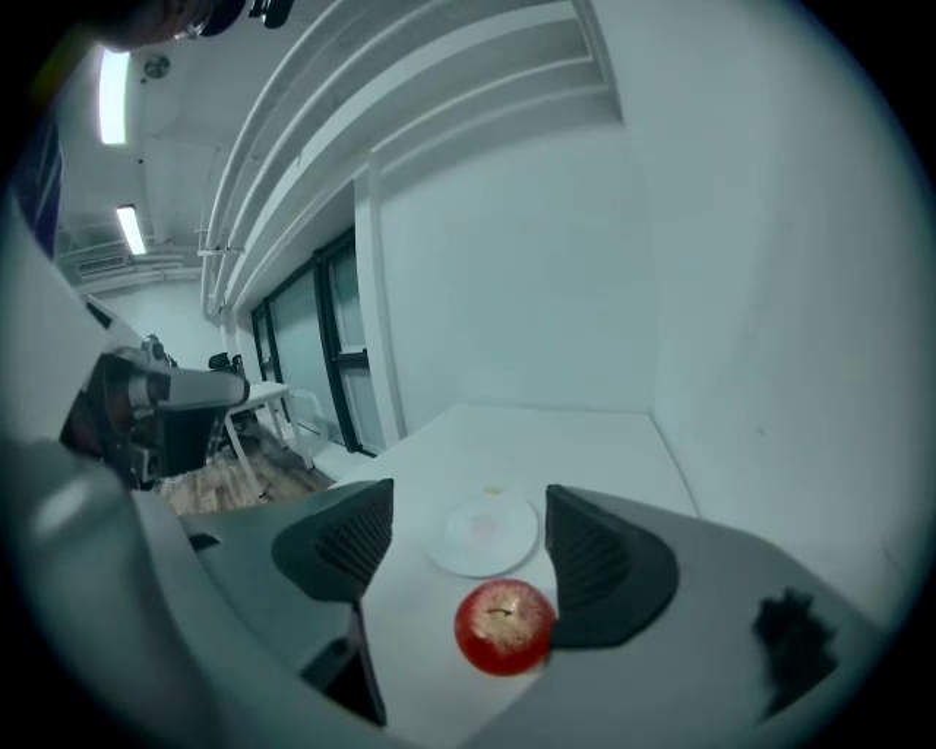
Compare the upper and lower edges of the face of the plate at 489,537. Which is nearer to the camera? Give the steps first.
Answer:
Normal (right, down, forward): [-0.12, -0.93, -0.35]
Result: lower
